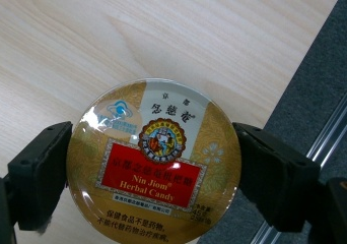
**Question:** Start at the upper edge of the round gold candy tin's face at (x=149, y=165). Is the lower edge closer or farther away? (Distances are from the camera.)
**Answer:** Farther away.

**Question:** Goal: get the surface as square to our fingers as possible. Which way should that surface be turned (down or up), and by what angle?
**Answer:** Turn it down by 14°.

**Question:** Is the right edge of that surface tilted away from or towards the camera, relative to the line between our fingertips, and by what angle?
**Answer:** Away by 1°.

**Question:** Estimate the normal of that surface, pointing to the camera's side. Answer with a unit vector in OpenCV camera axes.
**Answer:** x=0.20, y=0.08, z=-0.98

